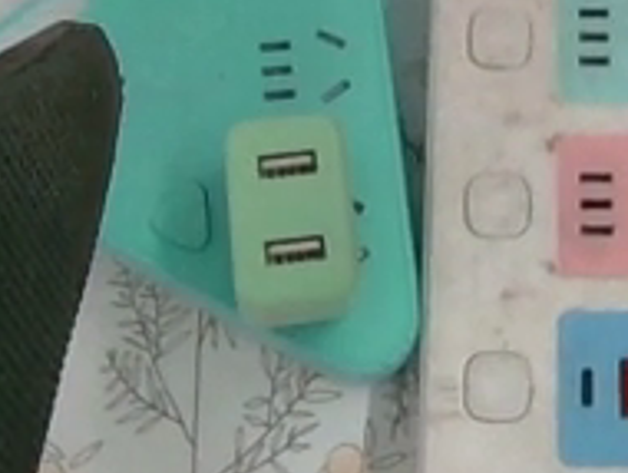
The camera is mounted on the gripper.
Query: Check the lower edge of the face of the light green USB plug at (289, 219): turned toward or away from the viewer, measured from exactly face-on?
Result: toward
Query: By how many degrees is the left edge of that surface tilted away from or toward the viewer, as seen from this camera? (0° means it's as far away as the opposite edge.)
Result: away by 7 deg
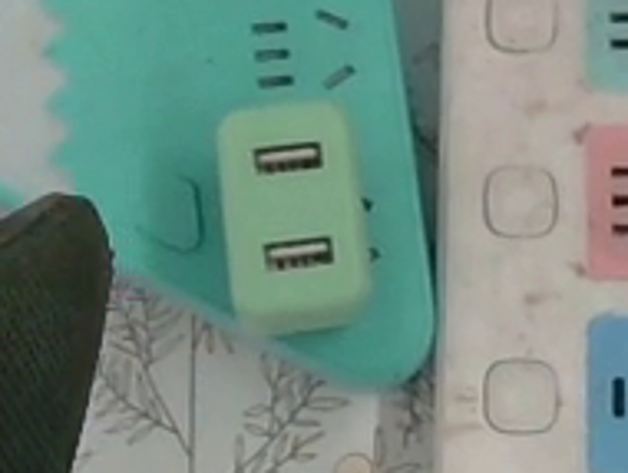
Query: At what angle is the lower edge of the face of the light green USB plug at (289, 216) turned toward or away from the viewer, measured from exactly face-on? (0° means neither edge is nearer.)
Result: toward by 7 deg
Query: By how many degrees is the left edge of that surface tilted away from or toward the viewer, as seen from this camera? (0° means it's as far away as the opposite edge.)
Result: away by 7 deg
